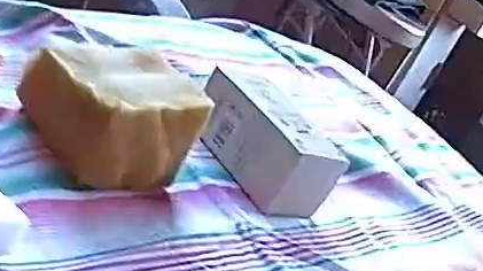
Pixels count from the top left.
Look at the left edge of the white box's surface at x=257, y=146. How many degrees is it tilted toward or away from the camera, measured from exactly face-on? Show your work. Normal (right, down, forward): [-0.67, -0.11, -0.73]
Result: 41° away
